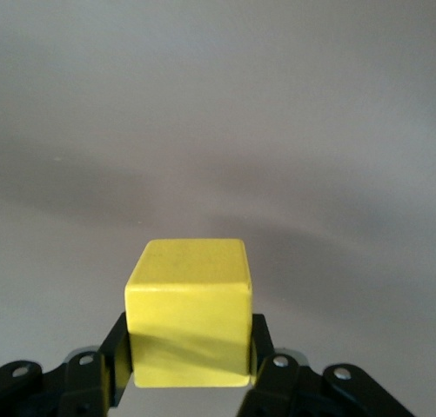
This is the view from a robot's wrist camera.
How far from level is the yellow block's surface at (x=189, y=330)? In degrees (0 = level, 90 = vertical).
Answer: 10°
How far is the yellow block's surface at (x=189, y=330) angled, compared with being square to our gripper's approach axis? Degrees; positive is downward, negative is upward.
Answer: 4
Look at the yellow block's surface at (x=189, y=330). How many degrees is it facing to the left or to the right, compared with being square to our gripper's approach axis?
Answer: To the right by 2°
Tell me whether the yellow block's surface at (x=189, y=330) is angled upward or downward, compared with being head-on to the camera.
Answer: Downward
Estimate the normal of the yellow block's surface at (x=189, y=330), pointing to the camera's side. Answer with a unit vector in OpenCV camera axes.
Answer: (0.04, 0.18, -0.98)
